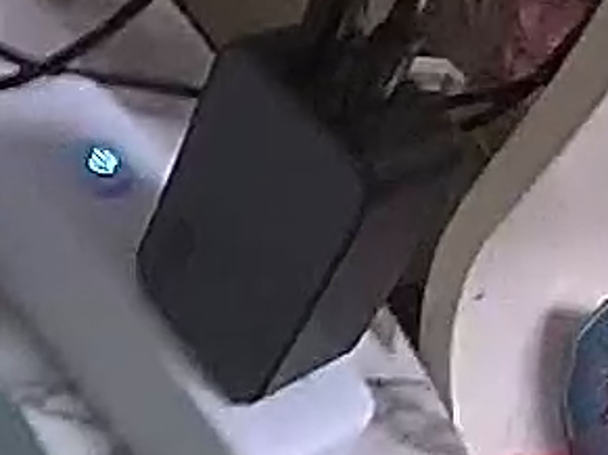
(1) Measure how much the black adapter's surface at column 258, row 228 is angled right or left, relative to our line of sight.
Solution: 40 deg left
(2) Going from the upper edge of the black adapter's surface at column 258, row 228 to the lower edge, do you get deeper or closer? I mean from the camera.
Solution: deeper
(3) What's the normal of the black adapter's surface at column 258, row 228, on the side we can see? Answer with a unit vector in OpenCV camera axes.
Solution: [-0.59, 0.27, -0.76]
